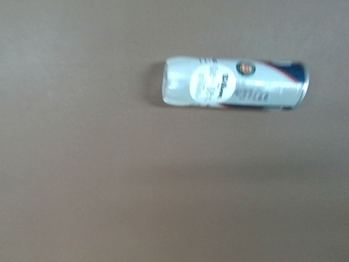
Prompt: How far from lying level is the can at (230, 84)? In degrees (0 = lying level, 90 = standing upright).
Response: 0°

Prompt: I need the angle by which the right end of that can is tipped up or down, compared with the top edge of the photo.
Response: down by 2°

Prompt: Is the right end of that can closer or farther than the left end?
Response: farther

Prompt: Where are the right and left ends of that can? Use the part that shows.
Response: (308, 87) and (162, 81)

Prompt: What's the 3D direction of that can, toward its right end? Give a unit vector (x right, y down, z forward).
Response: x=0.99, y=0.06, z=0.15

